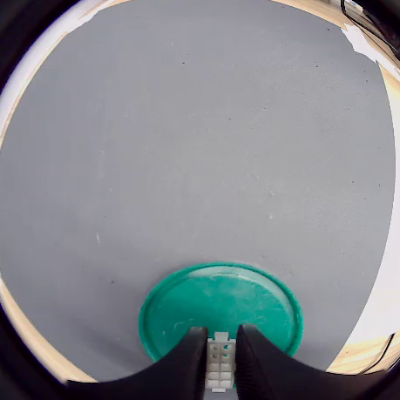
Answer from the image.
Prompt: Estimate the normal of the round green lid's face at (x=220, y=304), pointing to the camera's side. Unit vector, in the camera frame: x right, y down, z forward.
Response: [-0.08, -0.12, -0.99]

